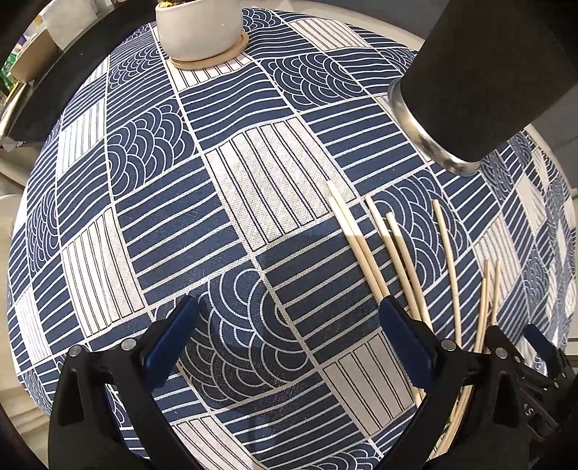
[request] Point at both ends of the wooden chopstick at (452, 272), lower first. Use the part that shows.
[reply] (458, 347) and (434, 199)
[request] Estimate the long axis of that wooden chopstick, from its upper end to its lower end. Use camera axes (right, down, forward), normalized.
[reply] (0.18, 0.97, -0.18)
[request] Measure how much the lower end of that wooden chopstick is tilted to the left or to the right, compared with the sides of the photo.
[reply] 9 degrees to the right.
